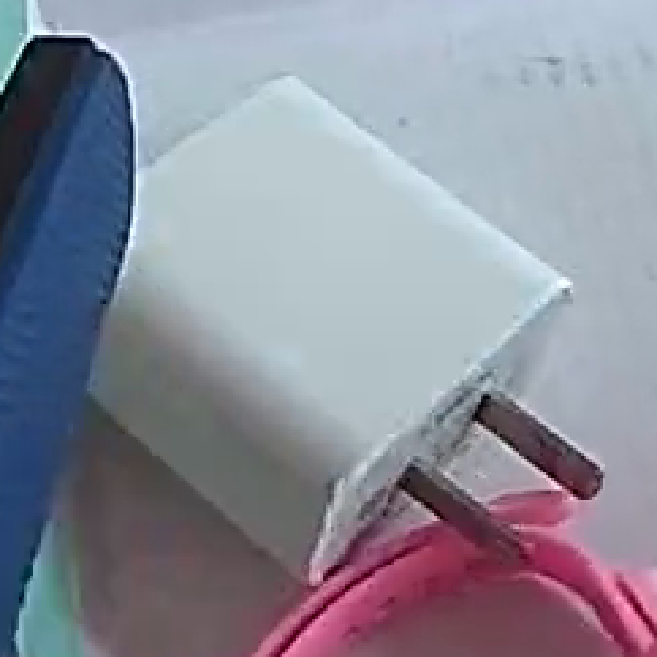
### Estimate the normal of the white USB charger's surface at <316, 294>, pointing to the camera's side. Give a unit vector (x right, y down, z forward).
[-0.05, -0.44, -0.90]

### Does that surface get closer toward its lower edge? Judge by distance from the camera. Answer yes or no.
Yes

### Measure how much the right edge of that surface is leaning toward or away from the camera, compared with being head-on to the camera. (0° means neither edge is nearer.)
Toward by 3 deg

